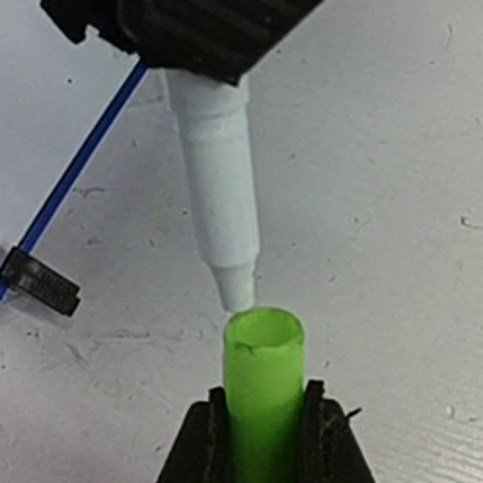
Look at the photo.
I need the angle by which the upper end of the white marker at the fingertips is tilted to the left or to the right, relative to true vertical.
To the right by 8°.

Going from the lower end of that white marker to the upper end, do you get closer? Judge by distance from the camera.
Yep.

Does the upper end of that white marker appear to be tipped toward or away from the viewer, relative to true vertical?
Away from the viewer.

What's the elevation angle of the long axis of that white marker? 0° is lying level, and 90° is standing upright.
66°.

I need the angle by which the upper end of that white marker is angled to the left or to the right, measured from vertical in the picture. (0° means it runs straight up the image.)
To the left by 7°.

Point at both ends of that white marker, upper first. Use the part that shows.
x=206, y=65 and x=238, y=310

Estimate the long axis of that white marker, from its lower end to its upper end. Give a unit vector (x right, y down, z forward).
x=-0.08, y=-0.74, z=-0.67

